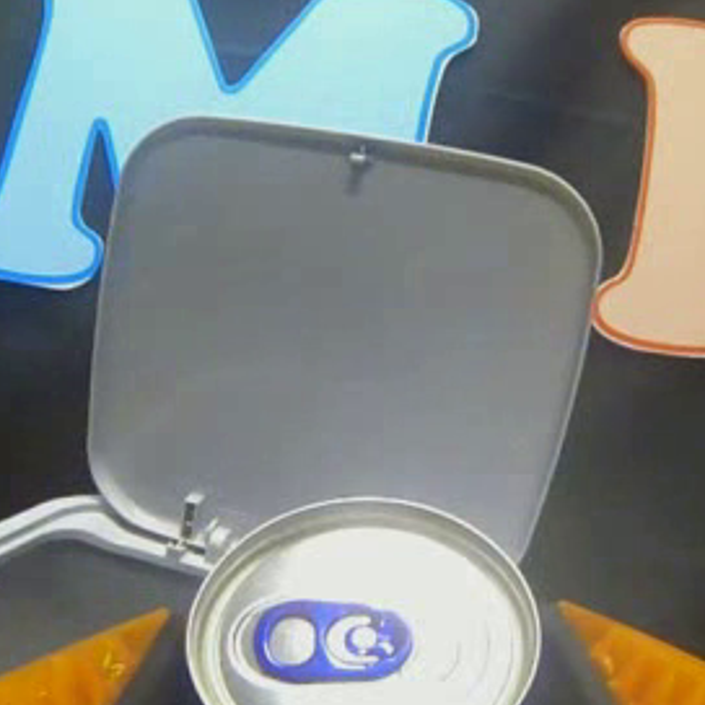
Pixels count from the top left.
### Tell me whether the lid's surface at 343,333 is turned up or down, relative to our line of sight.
Down

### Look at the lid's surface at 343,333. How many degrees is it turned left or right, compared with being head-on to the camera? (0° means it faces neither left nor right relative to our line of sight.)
Left by 8 degrees

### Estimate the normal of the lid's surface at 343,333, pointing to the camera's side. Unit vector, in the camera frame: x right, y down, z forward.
x=-0.13, y=0.22, z=-0.97

